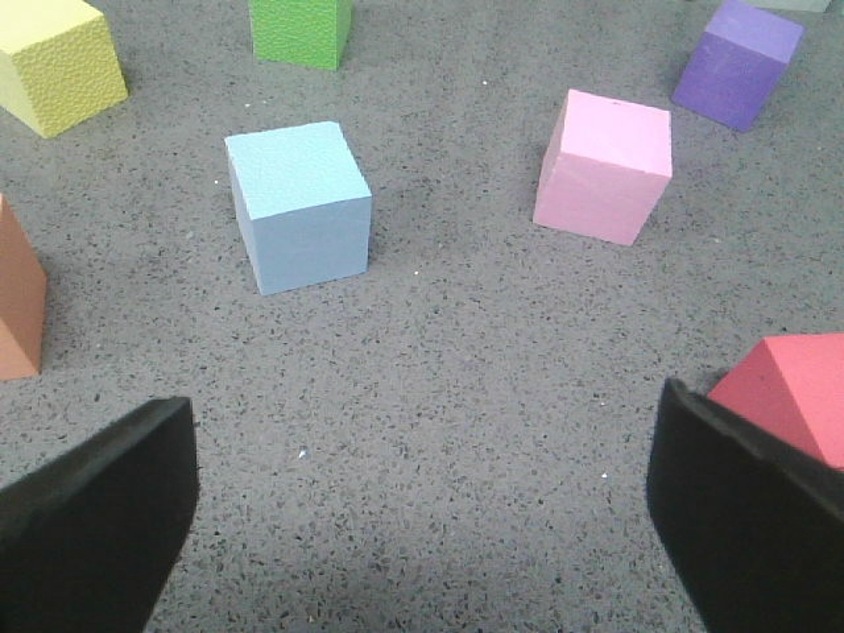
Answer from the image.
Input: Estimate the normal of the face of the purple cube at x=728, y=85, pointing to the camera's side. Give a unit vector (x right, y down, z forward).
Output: x=-0.52, y=0.67, z=-0.52
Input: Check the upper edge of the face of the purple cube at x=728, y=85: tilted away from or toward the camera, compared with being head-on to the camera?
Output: toward
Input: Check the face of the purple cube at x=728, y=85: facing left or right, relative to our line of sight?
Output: left
